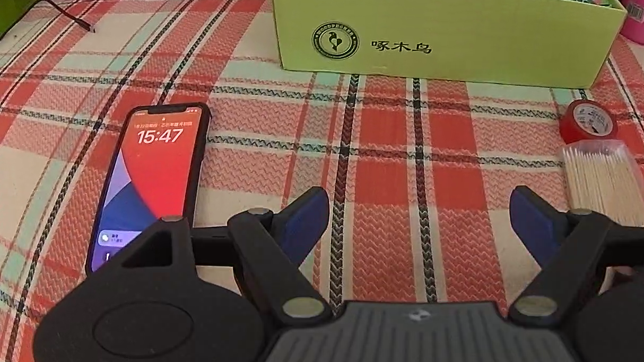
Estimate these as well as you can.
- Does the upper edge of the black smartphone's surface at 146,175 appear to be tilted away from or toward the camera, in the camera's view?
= away
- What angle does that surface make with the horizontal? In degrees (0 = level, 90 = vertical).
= 1 degree
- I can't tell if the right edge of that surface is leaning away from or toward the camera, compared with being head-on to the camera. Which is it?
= toward
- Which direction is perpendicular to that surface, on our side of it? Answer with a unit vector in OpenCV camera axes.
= (-0.07, -0.57, -0.82)
